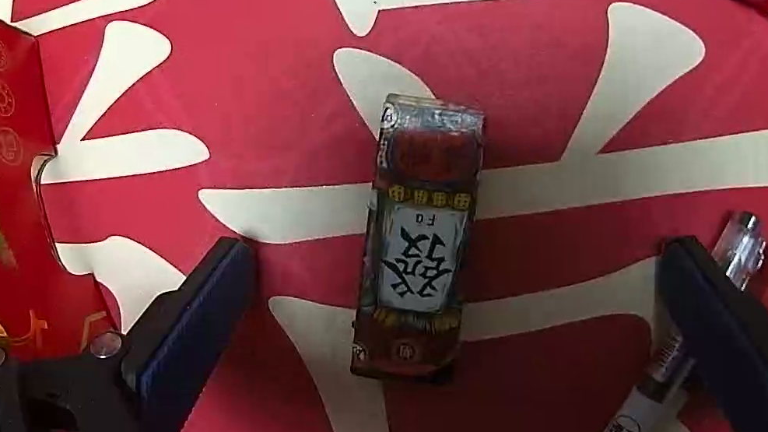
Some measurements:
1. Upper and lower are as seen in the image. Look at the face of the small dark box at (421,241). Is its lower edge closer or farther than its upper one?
Farther.
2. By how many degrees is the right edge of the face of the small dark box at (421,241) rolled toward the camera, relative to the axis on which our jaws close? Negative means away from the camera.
-1
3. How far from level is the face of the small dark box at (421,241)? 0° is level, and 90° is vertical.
2 deg.
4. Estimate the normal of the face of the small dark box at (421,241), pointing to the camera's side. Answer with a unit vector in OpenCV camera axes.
(-0.13, 0.12, -0.98)
